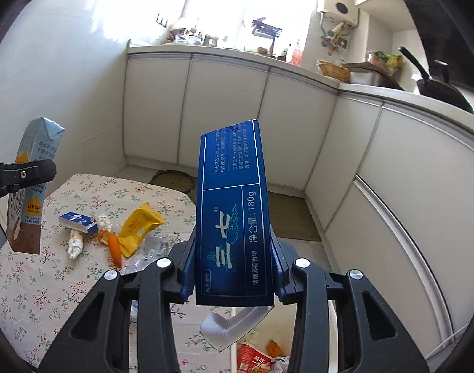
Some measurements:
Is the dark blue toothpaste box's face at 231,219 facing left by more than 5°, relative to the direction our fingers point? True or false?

true

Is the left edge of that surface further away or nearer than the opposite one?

further away

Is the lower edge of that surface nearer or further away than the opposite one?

nearer

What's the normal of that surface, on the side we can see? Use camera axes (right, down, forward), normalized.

(-0.23, -0.34, -0.91)

